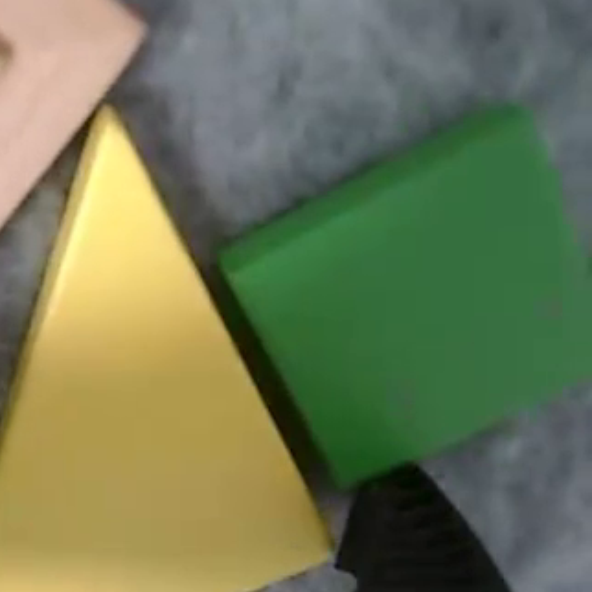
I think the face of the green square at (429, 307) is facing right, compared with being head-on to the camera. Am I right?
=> Yes.
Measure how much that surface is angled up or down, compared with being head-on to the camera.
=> Down by 26 degrees.
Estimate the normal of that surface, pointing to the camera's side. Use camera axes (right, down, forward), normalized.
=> x=0.31, y=0.39, z=-0.87
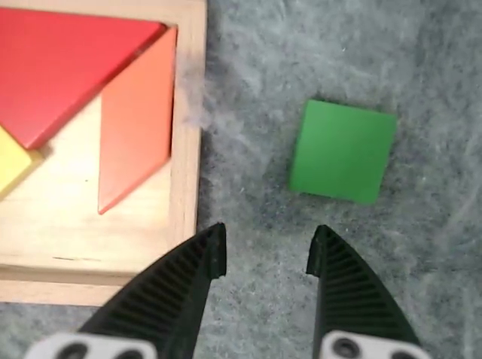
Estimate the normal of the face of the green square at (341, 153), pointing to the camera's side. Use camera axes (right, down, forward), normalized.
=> x=0.01, y=0.15, z=-0.99
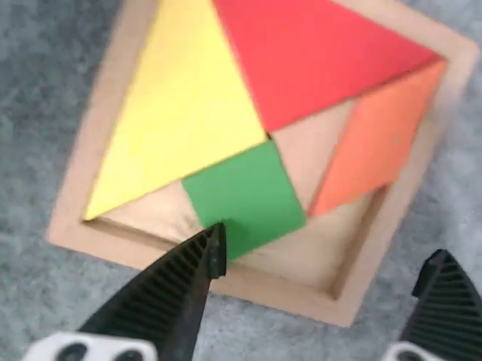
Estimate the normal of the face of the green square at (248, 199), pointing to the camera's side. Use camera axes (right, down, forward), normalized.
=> x=0.13, y=0.16, z=-0.98
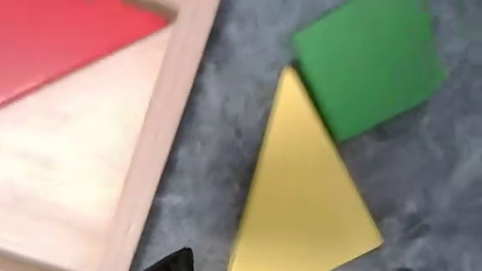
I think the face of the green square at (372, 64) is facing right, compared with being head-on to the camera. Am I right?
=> Yes.
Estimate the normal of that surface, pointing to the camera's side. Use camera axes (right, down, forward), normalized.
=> x=0.11, y=0.14, z=-0.98
